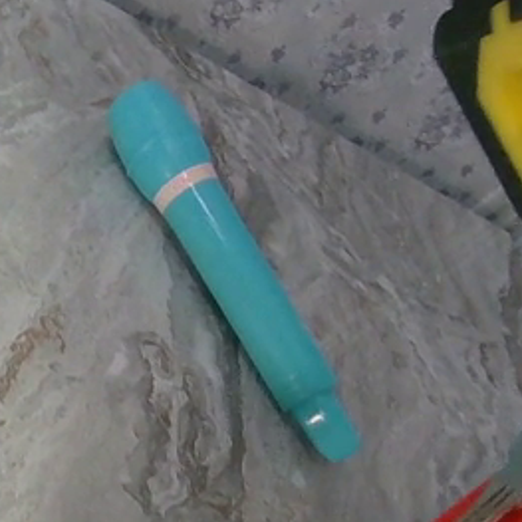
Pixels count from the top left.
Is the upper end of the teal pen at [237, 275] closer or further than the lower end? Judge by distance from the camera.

further

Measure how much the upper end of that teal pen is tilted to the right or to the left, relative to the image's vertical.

31 deg to the left

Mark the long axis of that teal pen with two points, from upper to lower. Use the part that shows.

[124, 91] and [347, 457]

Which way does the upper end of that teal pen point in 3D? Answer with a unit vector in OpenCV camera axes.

[-0.52, -0.83, 0.21]

